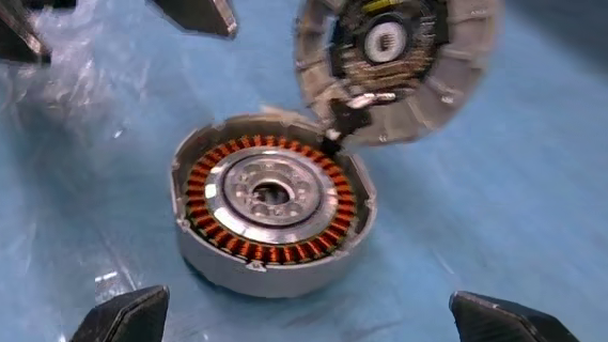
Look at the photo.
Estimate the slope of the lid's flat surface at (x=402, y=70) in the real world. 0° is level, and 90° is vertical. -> 71°
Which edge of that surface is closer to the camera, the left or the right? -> right
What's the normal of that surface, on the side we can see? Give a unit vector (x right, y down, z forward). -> [-0.53, 0.22, -0.82]
